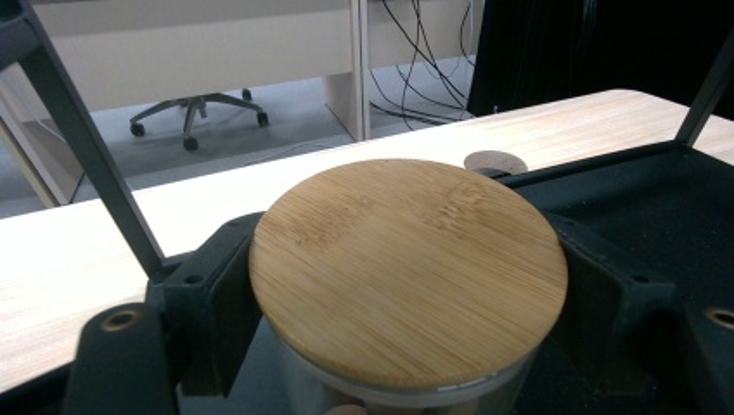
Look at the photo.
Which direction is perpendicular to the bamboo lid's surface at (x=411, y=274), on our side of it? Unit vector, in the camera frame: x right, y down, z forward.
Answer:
x=0.01, y=-0.76, z=-0.65
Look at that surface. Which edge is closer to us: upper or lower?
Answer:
lower
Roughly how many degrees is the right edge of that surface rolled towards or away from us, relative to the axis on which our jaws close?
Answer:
1° away
